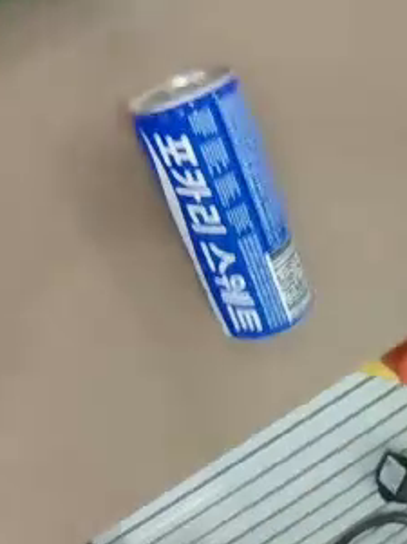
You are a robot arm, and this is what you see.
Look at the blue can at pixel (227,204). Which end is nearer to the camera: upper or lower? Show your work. Ends: upper (178,75); lower (274,334)
Axis, lower to upper (right, down, forward): [-0.34, -0.84, -0.43]
Result: upper
